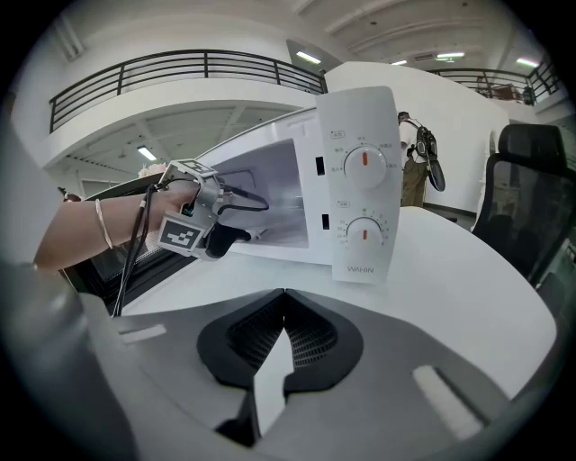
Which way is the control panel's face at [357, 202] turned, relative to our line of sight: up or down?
down
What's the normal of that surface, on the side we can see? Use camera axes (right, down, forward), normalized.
[-0.40, 0.45, -0.80]
